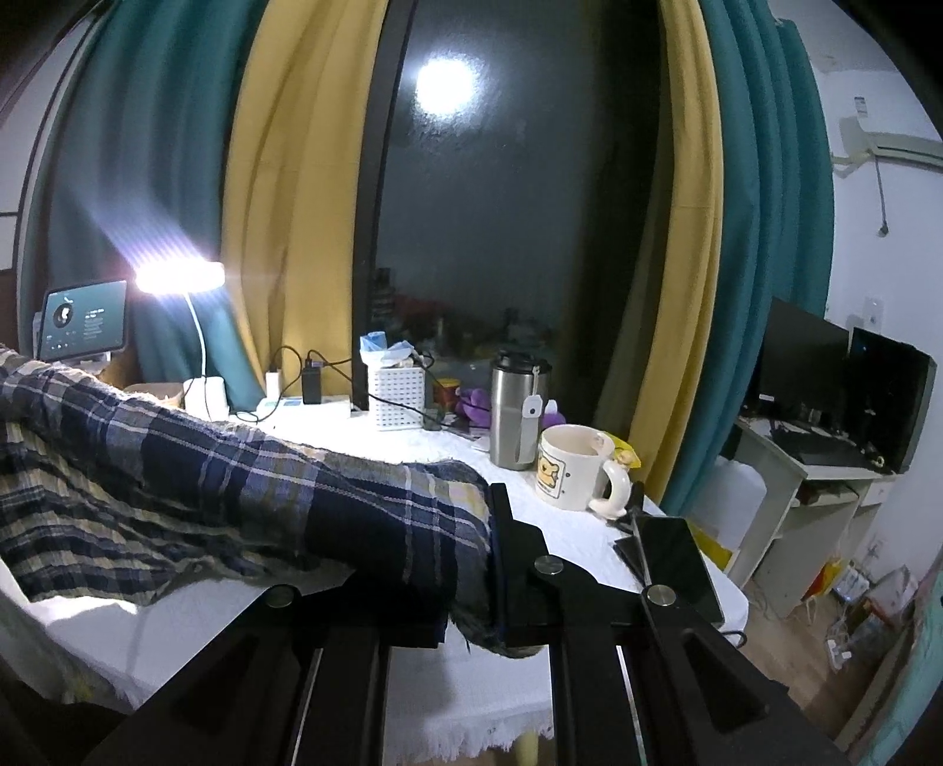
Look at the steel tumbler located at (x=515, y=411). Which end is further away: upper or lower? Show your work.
Ends: lower (x=509, y=470); upper (x=521, y=353)
Axis, upper to lower (right, down, forward): x=-0.05, y=0.96, z=0.27
Result: Lower.
